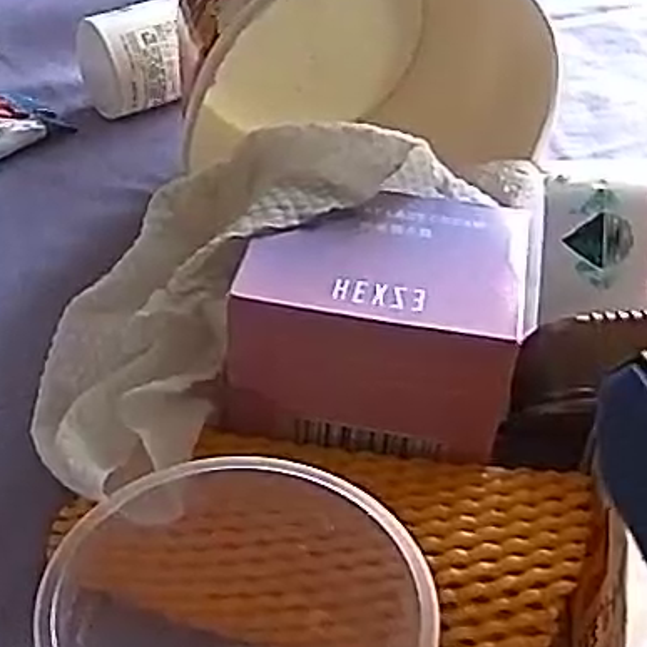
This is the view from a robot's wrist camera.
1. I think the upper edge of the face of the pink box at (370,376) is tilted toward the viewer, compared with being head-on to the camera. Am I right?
yes
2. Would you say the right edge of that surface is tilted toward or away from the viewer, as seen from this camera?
toward the viewer
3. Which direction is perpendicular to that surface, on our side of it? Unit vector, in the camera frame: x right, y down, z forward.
x=-0.22, y=0.63, z=-0.74
